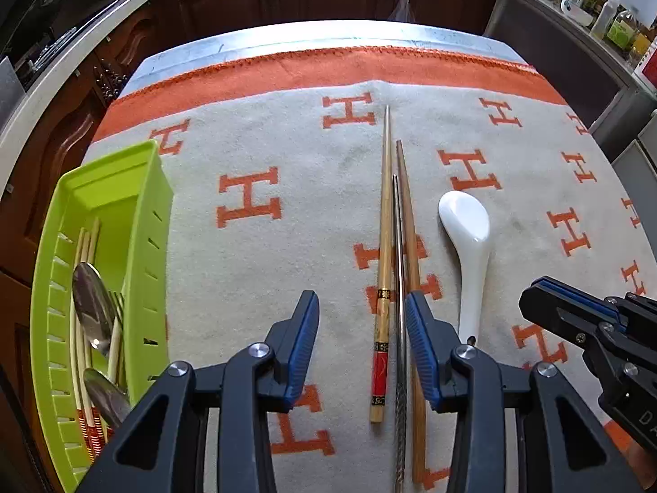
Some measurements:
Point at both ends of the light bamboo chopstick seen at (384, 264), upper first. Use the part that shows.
(386, 105) and (376, 422)
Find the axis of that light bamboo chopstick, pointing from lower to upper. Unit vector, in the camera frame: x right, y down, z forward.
(0.11, -0.91, 0.39)
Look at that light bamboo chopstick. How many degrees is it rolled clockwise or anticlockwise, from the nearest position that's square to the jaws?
5 deg clockwise
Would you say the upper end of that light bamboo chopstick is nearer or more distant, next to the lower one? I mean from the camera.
more distant
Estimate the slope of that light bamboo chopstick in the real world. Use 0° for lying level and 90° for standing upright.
0 deg
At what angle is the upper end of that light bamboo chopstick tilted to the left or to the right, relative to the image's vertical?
2 deg right
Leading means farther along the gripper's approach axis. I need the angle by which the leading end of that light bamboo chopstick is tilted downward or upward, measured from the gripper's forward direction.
47 deg up
